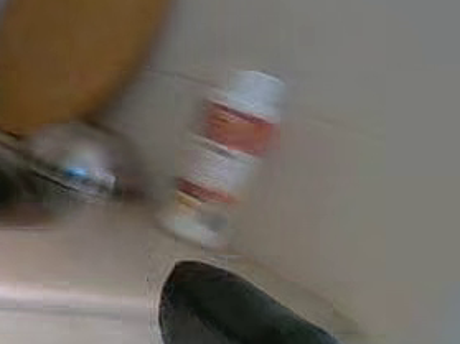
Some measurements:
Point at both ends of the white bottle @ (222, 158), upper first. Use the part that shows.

(261, 73) and (186, 239)

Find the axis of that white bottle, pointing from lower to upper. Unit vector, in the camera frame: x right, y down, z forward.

x=0.38, y=-0.92, z=-0.01

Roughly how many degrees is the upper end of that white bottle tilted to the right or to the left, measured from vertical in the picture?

to the right by 24 degrees

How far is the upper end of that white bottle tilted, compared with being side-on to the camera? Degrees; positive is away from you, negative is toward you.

0

